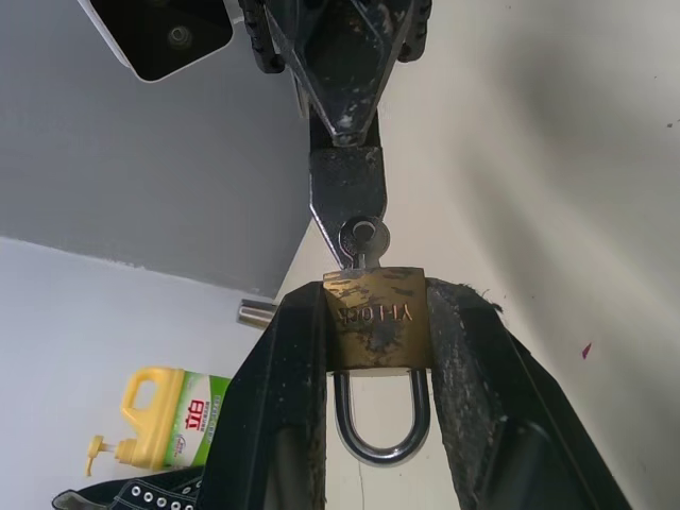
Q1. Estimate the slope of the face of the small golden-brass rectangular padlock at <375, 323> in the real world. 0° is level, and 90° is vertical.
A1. 62 degrees

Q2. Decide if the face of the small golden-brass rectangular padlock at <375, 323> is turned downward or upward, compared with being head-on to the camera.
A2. Upward

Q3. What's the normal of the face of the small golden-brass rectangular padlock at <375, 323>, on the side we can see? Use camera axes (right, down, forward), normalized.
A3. [-0.13, -0.35, -0.93]

